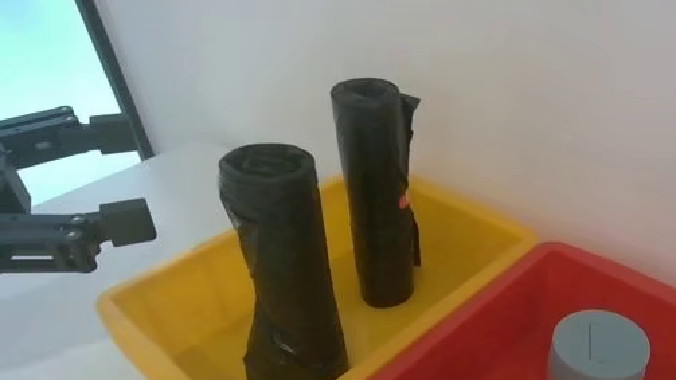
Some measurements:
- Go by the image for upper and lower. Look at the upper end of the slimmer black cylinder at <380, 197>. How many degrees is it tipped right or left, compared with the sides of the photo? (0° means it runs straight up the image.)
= left by 5 degrees
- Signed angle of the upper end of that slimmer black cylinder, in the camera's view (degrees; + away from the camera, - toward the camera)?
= -32
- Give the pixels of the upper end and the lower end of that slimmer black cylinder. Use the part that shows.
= <370, 78> and <390, 306>
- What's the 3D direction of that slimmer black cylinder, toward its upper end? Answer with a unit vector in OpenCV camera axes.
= x=-0.11, y=-0.86, z=-0.49
